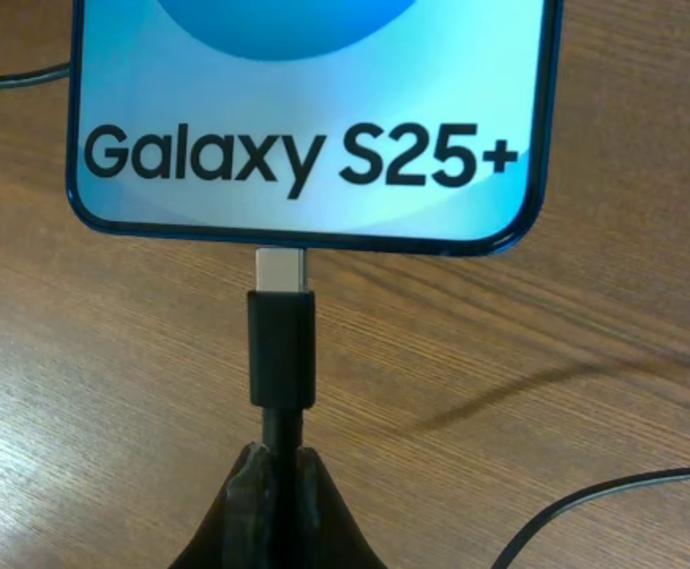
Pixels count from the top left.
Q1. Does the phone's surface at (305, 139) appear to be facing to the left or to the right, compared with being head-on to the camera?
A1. to the left

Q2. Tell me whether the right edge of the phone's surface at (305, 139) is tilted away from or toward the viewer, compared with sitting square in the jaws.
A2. toward the viewer

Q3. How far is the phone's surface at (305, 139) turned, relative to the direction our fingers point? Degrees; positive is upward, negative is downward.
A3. 23

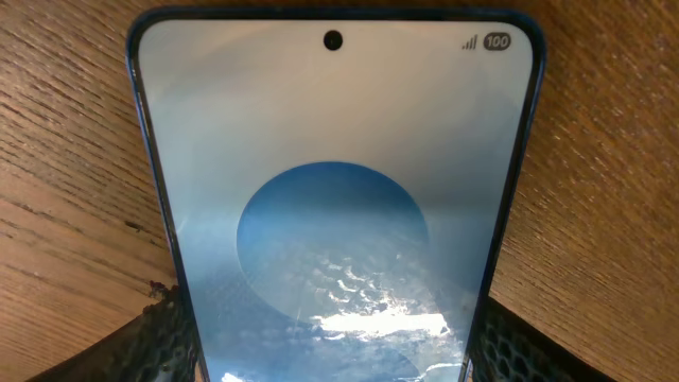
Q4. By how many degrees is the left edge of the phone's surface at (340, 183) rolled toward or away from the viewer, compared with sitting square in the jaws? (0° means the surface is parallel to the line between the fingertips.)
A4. 0 deg

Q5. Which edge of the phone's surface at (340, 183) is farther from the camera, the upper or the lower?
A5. the lower edge

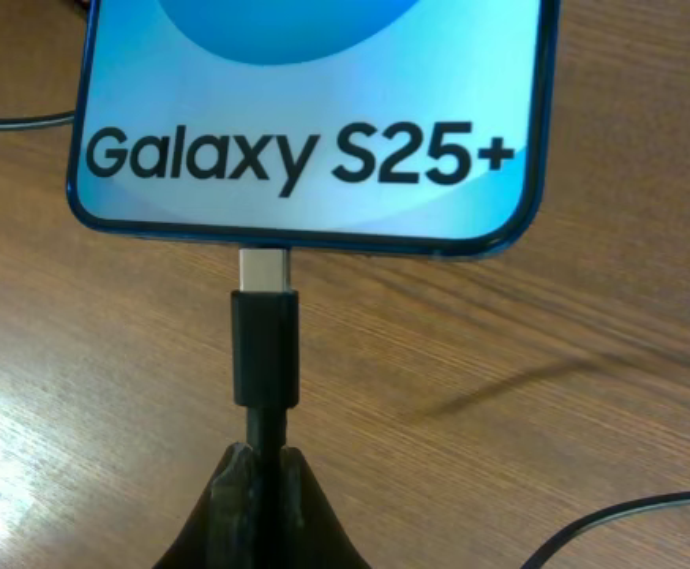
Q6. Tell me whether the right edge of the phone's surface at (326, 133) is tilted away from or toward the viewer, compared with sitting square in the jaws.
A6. toward the viewer

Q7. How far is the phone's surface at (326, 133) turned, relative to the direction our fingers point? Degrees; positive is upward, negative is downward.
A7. 29

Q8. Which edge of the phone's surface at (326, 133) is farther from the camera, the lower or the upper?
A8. the upper edge

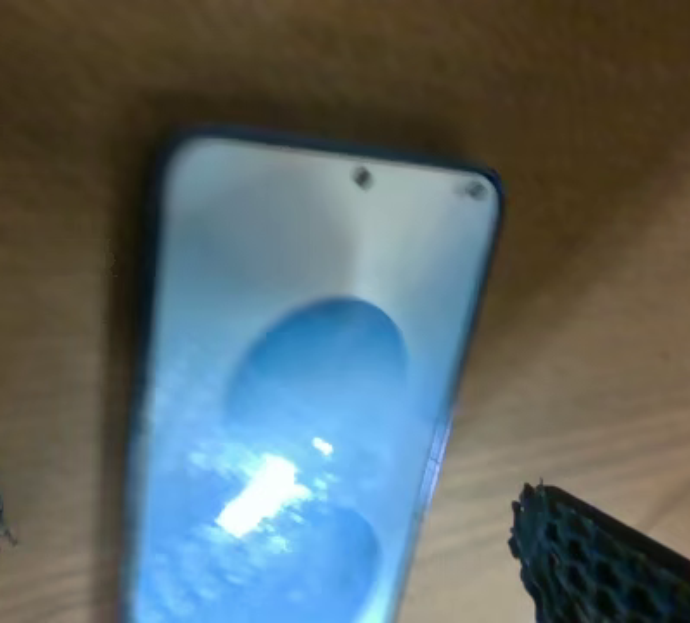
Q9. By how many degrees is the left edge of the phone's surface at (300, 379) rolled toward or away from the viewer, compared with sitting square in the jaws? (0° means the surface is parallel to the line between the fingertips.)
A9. 23 deg toward the viewer

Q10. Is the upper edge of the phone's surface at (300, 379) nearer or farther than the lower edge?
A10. nearer

